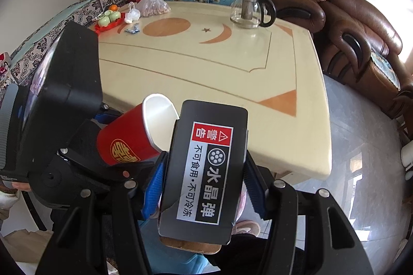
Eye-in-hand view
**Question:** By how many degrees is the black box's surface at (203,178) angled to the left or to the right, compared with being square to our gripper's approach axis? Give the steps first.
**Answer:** Normal (right, down, forward): [0.01, -0.22, -0.98]
Fingers: [-0.01, -0.40, 0.92]
Result: 0 degrees

